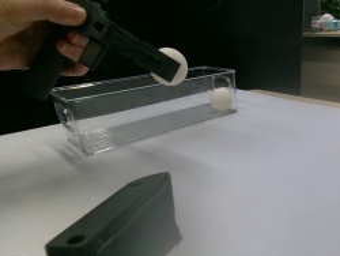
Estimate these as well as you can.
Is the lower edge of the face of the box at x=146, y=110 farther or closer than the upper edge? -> farther
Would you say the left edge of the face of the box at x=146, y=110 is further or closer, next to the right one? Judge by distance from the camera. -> closer
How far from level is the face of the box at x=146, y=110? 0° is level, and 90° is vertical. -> 86 degrees
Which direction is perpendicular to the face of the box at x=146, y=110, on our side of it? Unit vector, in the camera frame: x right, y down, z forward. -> (0.49, 0.24, -0.84)
